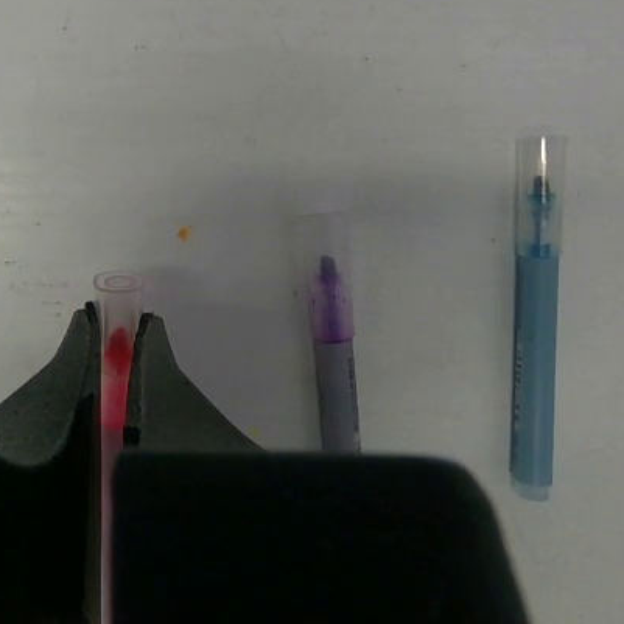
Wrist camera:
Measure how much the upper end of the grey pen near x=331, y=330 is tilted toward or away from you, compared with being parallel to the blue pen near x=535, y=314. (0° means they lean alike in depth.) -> toward me by 2 degrees
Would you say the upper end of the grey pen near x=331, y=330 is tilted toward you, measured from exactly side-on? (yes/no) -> yes
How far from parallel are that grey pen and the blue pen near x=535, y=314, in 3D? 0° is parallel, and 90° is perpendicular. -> 7 degrees
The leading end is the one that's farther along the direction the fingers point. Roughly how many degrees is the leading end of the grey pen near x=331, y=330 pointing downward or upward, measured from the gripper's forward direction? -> upward by 41 degrees
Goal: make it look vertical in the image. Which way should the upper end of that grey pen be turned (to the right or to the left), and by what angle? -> turn it to the right by 5 degrees
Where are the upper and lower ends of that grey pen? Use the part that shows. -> x=321, y=214 and x=341, y=452
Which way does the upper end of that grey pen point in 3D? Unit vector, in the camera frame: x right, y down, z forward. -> [-0.08, -0.99, -0.13]
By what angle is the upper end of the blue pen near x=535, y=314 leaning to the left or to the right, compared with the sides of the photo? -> to the right by 2 degrees
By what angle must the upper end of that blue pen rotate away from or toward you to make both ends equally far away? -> turn it away from me by 5 degrees
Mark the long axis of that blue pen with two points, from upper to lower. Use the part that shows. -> x=540, y=137 and x=529, y=498
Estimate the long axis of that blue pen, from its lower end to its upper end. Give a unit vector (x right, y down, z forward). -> [0.03, -0.99, -0.10]
